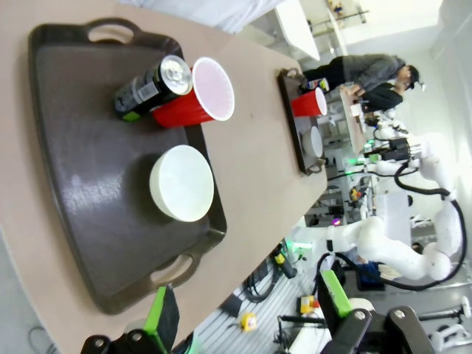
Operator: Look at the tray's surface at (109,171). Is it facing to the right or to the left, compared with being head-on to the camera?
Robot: Right.
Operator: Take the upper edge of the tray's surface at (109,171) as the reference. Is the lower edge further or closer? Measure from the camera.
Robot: Closer.
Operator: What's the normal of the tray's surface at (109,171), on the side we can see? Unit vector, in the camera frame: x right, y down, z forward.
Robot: x=0.82, y=-0.13, z=-0.56
